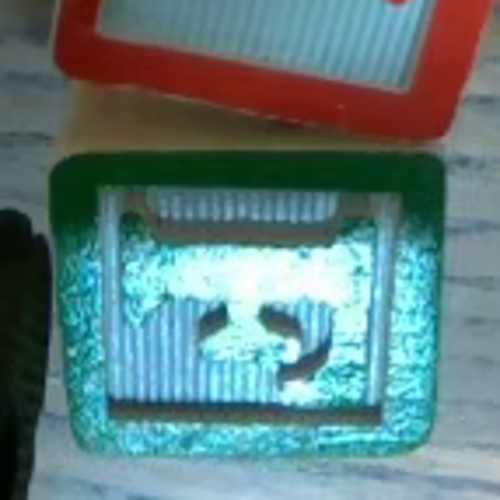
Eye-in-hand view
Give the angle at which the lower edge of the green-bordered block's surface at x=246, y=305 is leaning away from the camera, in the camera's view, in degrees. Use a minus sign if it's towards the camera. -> 34
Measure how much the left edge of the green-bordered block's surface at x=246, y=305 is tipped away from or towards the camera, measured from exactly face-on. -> 1° away from the camera
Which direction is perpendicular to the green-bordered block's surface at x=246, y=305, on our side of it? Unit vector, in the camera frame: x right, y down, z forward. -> x=-0.02, y=0.52, z=-0.85
